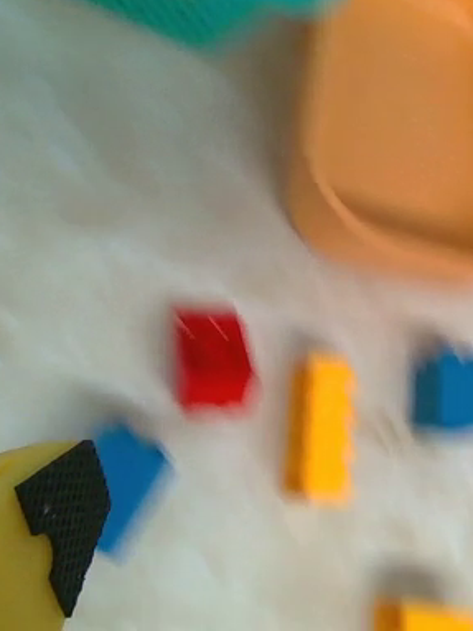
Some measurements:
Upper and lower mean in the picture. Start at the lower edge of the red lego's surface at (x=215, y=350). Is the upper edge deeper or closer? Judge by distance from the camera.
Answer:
deeper
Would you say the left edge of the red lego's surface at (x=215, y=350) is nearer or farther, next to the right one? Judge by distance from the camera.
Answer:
nearer
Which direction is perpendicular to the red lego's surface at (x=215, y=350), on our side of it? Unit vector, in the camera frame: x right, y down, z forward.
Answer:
(0.17, -0.71, -0.68)
